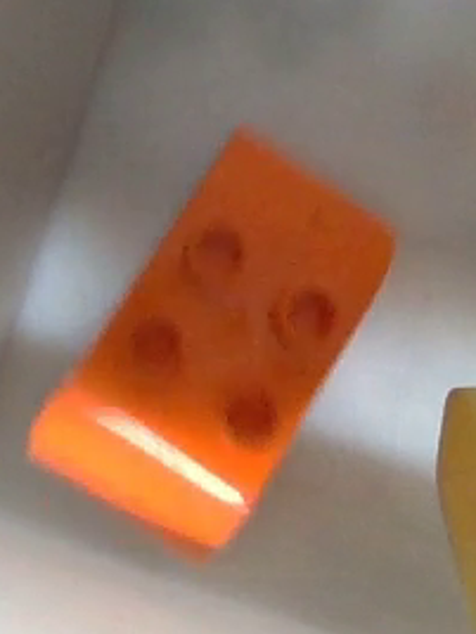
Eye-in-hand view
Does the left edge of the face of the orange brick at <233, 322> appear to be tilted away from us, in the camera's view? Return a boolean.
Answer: False
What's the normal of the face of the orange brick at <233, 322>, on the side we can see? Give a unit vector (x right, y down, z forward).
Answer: [0.20, -0.02, -0.98]
